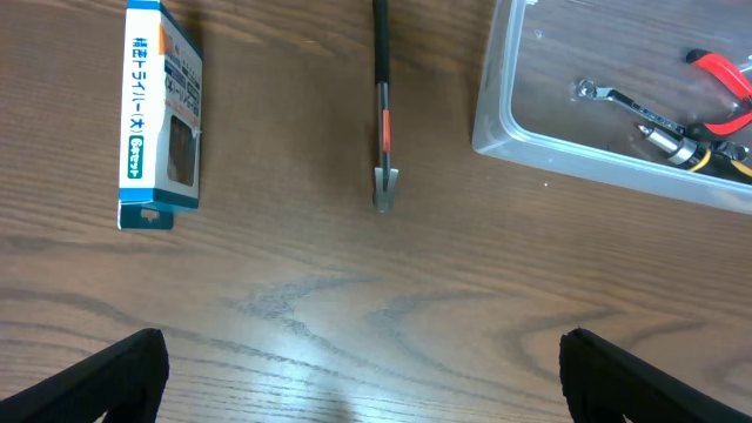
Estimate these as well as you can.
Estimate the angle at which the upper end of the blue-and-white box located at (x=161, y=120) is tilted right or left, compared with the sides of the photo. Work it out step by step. Ends: upper (x=160, y=0); lower (x=163, y=228)
Result: left by 1 deg
